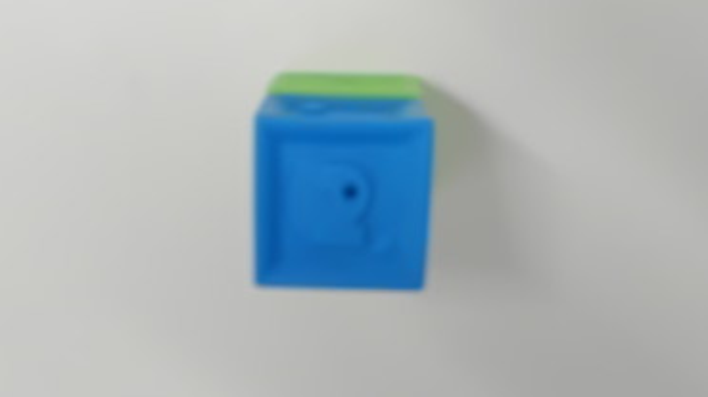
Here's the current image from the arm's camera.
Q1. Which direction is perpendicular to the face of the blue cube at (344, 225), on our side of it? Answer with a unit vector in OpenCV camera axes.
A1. (0.07, 0.19, -0.98)

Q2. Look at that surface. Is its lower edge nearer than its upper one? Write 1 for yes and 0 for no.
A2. 0

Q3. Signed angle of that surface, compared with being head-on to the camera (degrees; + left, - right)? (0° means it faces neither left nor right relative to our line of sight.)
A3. -4

